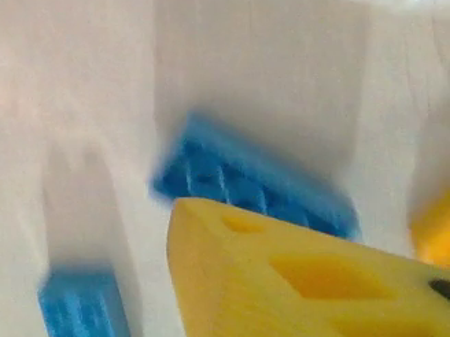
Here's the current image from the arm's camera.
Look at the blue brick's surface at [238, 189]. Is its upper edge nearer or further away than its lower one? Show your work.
Normal (right, down, forward): x=-0.06, y=0.43, z=-0.90
Result: nearer

